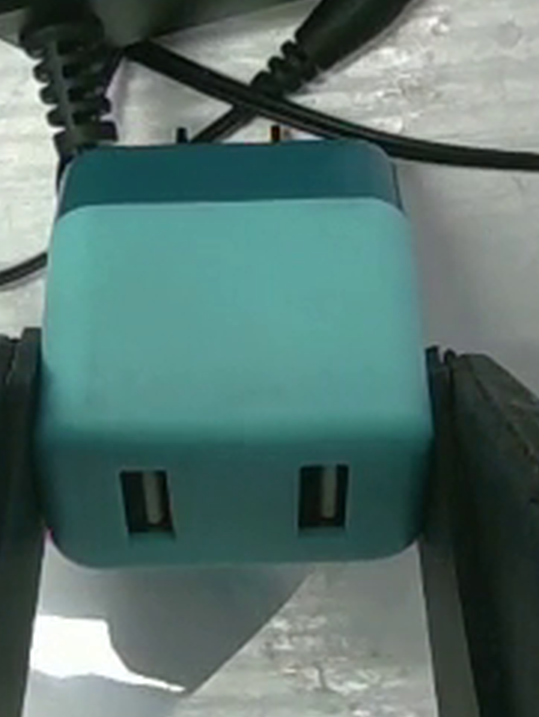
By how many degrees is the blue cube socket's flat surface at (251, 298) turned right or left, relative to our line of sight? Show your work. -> Normal (right, down, forward): x=-0.02, y=-0.64, z=-0.77
Result: 2 degrees left.
